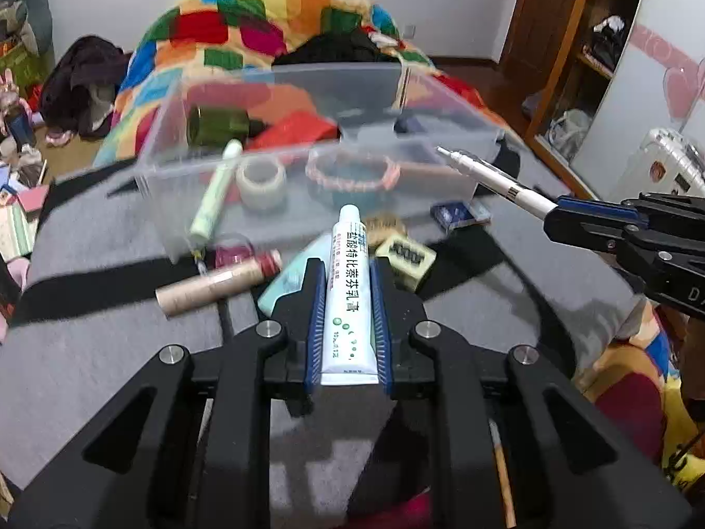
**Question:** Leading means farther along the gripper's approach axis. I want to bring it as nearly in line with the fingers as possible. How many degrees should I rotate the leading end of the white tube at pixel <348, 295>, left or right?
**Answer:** Turn it left by 1 deg.

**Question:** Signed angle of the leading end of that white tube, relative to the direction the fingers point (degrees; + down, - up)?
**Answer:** -9

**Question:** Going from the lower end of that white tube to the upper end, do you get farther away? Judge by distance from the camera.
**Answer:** Yes.

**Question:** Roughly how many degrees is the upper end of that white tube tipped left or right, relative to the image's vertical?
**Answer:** Right by 1 deg.

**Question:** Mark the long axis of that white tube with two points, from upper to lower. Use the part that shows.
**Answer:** <349, 204> and <346, 385>

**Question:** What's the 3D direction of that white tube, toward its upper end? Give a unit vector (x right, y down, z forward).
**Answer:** [0.00, -0.62, 0.79]

